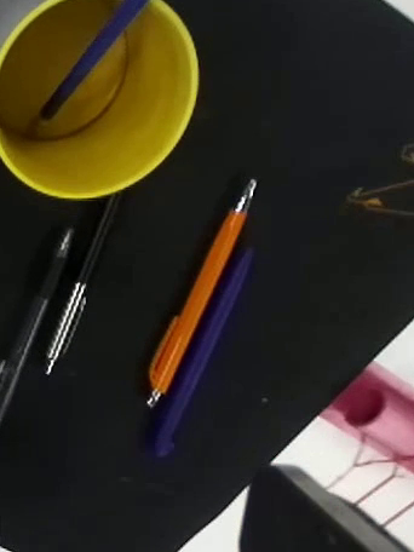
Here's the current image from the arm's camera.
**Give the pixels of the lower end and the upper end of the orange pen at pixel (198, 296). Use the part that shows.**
(145, 404) and (256, 179)

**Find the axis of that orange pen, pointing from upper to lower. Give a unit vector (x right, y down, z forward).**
(-0.39, 0.90, 0.21)

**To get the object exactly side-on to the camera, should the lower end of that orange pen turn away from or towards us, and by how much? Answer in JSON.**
{"turn": "towards", "degrees": 14}

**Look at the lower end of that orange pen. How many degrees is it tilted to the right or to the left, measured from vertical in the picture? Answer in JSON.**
{"direction": "left", "degrees": 26}

